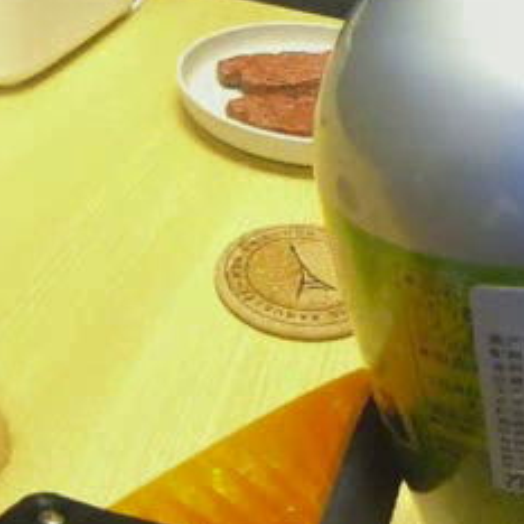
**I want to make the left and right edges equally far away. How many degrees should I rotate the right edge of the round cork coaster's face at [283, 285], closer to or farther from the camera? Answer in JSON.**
{"turn": "farther", "degrees": 6}

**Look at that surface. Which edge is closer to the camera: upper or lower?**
Lower

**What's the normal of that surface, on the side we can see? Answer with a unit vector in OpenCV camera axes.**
[-0.09, -0.71, -0.70]

